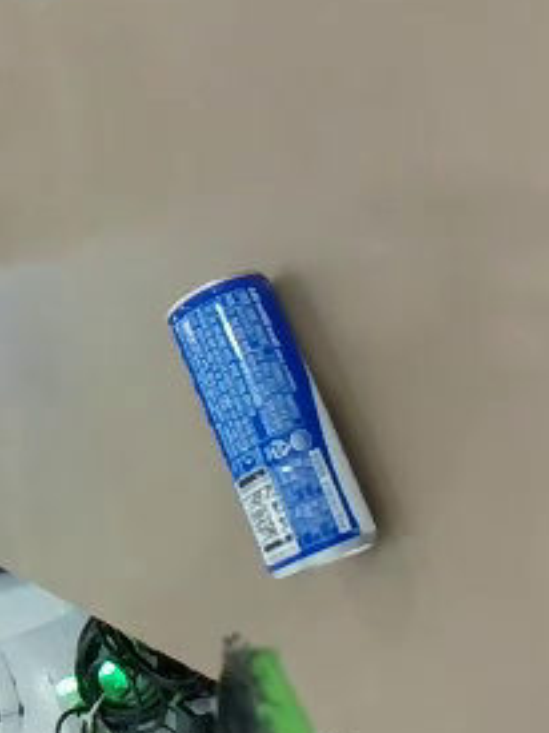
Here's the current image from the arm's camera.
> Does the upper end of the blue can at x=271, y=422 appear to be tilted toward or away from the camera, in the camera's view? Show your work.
Ends: upper x=211, y=283; lower x=326, y=564
Axis, lower to upper (right, down, forward): x=-0.39, y=-0.89, z=0.24
Result: away
